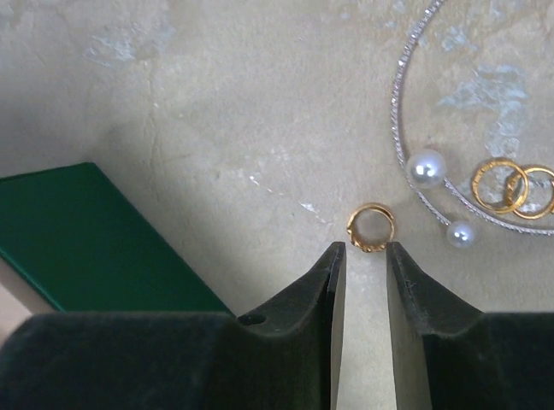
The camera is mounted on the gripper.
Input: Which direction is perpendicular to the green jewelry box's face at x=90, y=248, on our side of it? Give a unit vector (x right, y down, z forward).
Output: x=0.66, y=-0.59, z=-0.47
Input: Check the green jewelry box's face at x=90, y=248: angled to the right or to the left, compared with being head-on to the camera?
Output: right
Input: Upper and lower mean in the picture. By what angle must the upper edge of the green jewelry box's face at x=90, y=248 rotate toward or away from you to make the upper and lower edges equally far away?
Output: turn it 36° toward me
